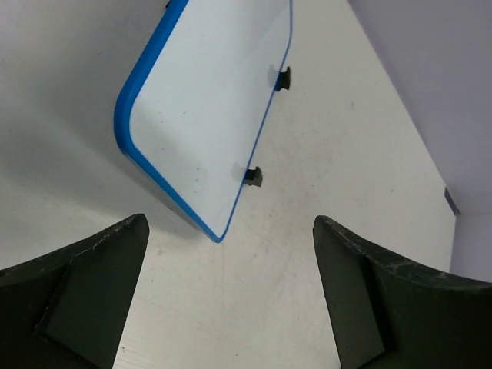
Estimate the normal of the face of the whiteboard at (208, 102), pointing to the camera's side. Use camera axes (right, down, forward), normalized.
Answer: (0.94, 0.22, -0.24)
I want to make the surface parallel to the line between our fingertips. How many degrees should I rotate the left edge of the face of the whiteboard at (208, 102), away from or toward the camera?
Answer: Turn it 70 degrees away from the camera.
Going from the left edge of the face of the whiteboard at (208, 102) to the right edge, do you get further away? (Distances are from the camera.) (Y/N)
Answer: Y
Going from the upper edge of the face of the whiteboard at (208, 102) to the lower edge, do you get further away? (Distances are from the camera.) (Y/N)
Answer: Y
